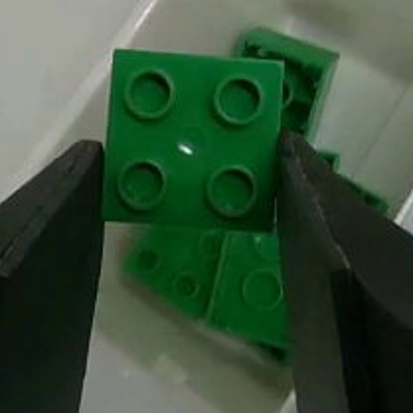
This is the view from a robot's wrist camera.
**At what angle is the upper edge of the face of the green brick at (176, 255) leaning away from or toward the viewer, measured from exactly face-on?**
away from the viewer by 7°

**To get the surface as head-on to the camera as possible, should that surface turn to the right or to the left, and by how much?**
turn it to the right by 15°

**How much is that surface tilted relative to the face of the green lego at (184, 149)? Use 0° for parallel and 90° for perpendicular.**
18°

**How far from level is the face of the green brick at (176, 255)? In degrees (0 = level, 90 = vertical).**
4°

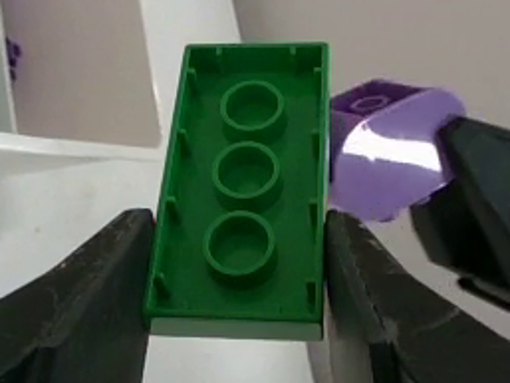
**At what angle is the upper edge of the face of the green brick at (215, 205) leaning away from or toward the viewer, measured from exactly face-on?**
away from the viewer by 37°

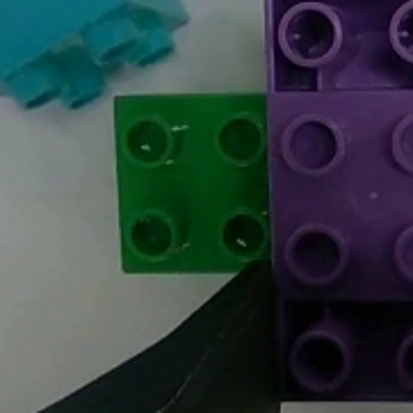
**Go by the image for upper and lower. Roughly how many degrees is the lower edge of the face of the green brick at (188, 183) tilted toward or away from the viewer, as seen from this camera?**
away from the viewer by 4°

